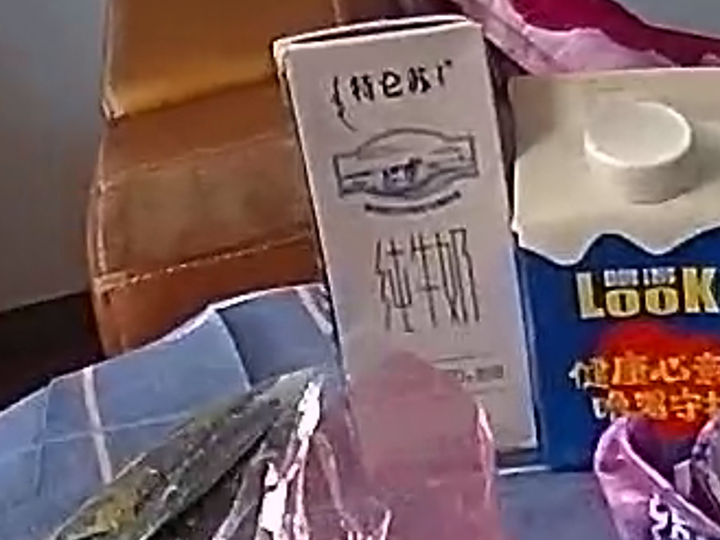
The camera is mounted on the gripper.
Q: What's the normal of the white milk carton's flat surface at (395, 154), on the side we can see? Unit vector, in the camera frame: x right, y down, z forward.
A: (0.08, 0.24, -0.97)
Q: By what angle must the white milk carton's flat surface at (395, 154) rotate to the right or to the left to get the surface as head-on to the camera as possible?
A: turn it 6° left
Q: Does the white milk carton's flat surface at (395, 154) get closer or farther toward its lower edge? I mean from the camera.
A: farther
